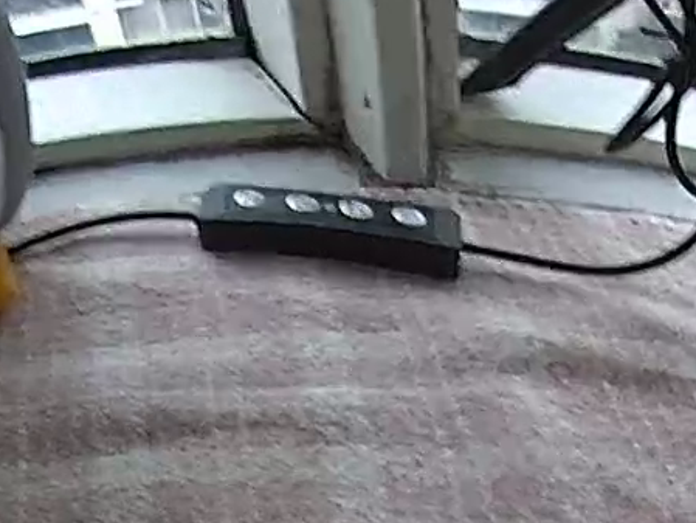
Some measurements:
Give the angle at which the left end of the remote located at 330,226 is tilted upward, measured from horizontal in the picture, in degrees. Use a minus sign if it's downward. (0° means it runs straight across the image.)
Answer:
7
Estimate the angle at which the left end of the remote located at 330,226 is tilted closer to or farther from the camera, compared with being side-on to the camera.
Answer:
6 degrees farther from the camera.
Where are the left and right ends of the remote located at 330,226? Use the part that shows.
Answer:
197,215 and 461,246
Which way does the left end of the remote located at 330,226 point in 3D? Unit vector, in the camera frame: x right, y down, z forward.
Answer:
x=-0.99, y=-0.08, z=0.09
